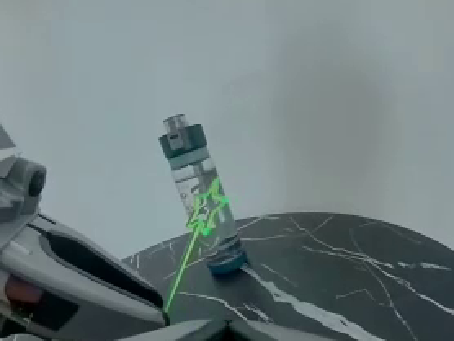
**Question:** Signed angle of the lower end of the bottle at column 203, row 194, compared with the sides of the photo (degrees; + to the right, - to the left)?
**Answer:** 21

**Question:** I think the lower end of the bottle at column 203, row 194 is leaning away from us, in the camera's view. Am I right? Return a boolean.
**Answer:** true

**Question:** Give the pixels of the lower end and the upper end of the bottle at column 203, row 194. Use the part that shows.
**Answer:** column 233, row 271 and column 173, row 116

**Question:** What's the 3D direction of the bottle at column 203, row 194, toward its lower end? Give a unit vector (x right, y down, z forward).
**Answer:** (0.33, 0.94, 0.12)

